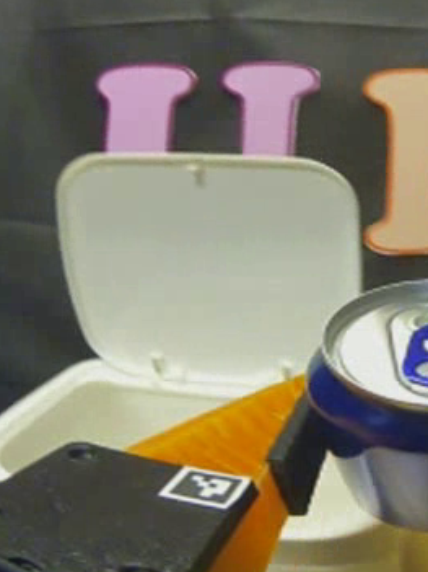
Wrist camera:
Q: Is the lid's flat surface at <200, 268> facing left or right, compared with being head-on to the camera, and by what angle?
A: 18 degrees left.
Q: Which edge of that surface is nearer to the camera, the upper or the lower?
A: Upper.
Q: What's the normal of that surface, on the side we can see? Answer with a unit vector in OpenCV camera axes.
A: [-0.26, 0.43, -0.86]
